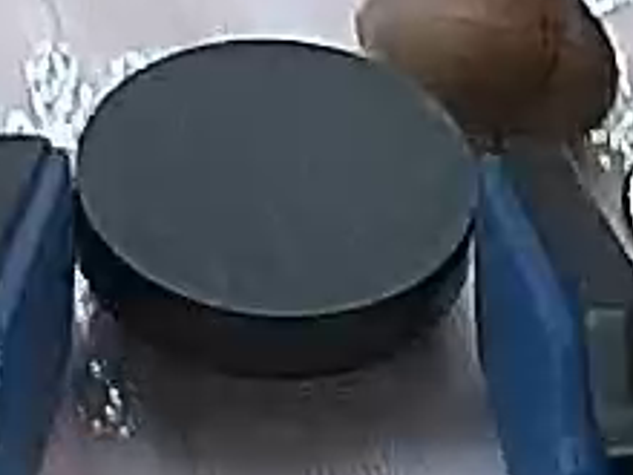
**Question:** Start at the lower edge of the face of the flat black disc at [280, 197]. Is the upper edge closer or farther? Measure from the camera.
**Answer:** farther

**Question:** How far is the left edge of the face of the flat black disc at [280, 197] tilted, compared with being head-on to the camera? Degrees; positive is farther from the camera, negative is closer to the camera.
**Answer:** -1

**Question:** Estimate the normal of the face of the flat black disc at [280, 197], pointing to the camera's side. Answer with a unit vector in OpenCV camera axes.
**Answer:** (0.03, -0.62, -0.78)

